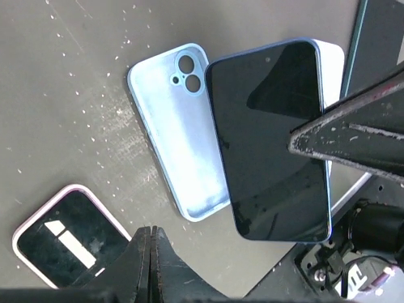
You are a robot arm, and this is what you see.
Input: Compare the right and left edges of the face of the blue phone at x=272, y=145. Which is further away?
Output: Left
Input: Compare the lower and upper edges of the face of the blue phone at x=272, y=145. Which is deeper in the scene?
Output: Lower
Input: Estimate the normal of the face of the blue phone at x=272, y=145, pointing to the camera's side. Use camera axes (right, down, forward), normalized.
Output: [-0.36, 0.35, -0.87]
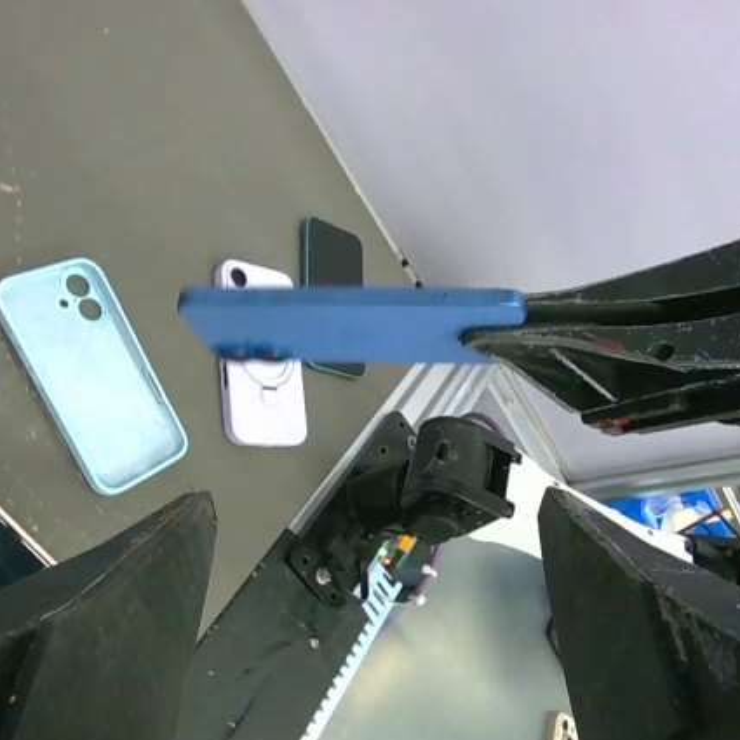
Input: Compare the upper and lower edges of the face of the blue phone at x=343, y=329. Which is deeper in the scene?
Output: Lower
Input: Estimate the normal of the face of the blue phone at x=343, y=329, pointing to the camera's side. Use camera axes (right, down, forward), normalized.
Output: [-0.04, 0.87, -0.49]
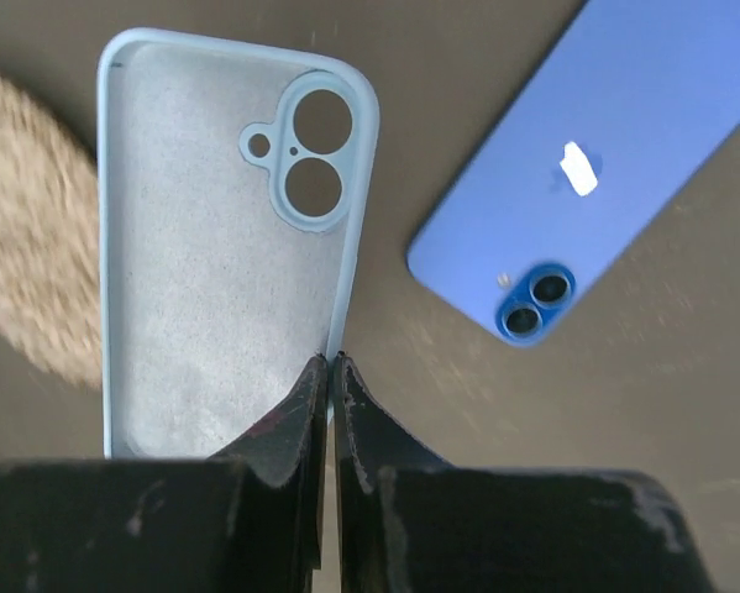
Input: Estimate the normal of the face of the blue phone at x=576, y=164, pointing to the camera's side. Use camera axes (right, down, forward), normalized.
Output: [-0.17, 0.29, -0.94]
